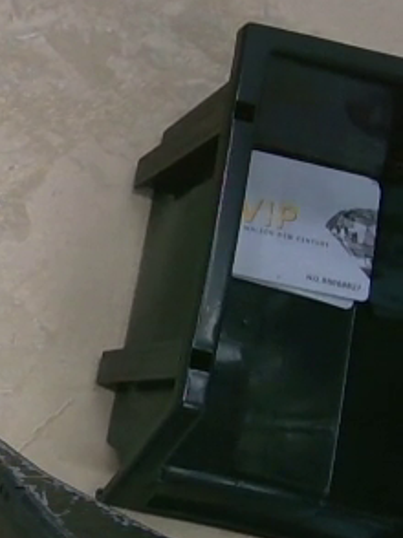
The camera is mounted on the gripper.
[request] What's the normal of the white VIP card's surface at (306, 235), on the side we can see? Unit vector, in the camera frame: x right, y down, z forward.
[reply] [0.46, -0.15, -0.87]
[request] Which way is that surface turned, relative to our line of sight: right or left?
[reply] Right
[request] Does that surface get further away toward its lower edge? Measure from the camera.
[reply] No
